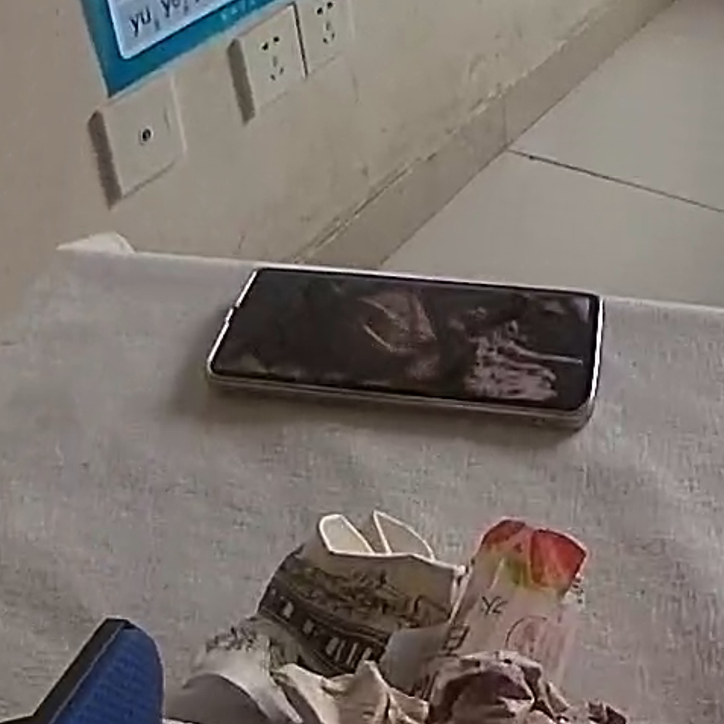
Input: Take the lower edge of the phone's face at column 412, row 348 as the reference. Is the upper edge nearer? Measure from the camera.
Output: no
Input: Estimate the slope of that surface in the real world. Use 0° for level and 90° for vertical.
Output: 2°
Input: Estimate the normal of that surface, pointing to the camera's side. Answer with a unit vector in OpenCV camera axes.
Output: x=-0.11, y=-0.71, z=-0.69
